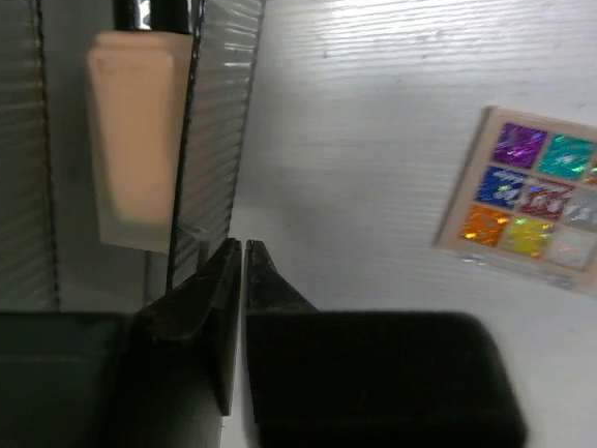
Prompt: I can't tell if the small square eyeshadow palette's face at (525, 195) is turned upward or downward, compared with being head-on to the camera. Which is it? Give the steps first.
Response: Normal (right, down, forward): x=-0.18, y=0.37, z=-0.91
Result: Downward

